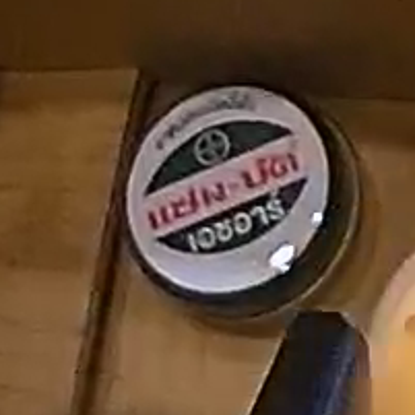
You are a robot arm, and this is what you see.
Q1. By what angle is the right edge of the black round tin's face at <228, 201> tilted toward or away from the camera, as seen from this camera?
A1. 22° toward the camera.

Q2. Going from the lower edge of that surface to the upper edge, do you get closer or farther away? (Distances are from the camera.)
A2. Farther away.

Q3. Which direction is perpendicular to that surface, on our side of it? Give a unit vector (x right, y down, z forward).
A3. [-0.37, -0.26, -0.89]

